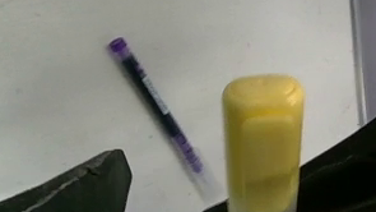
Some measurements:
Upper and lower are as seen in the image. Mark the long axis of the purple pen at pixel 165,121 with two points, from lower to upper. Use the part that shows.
216,201 and 114,39
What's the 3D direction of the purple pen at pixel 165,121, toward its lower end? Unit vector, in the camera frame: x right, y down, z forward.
[0.44, 0.75, 0.50]
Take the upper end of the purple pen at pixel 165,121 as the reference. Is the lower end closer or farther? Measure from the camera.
farther
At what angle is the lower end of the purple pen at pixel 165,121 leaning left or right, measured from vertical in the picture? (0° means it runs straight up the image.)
right by 32°
